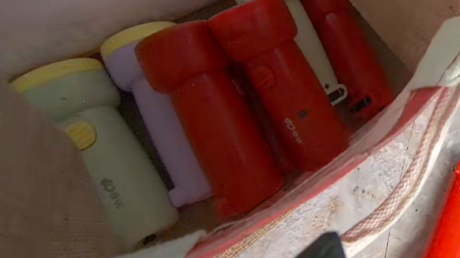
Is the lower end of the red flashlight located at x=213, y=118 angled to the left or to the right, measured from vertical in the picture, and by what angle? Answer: To the right by 26 degrees.
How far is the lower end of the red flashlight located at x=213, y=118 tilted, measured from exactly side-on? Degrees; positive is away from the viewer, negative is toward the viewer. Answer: -3
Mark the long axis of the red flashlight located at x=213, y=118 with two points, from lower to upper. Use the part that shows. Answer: x=257, y=206 and x=169, y=27
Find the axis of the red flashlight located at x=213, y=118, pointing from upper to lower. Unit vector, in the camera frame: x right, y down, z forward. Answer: [0.44, 0.90, -0.03]
